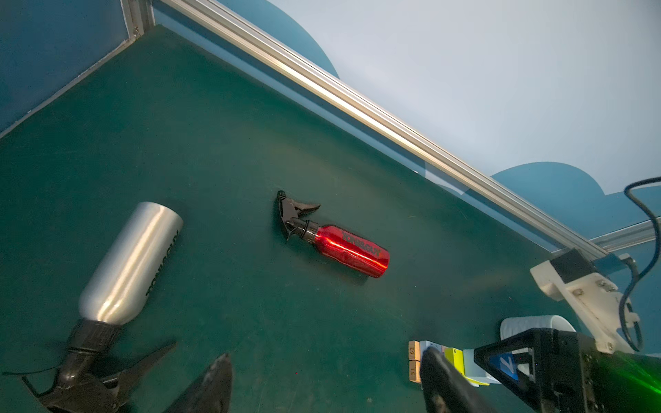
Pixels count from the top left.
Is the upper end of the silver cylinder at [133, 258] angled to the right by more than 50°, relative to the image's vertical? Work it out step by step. Ends: upper [163, 206]; lower [97, 321]
Result: no
